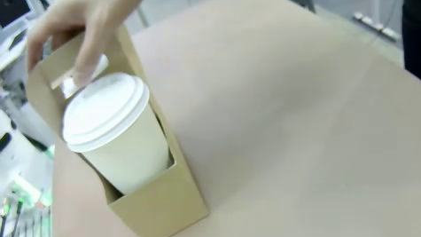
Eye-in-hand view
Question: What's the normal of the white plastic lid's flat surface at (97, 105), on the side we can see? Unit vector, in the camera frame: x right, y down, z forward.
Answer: x=-0.26, y=-0.67, z=-0.69

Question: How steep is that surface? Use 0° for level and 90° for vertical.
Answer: 7°

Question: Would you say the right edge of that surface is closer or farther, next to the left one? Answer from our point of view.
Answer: closer

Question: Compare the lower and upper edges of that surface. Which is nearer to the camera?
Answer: lower

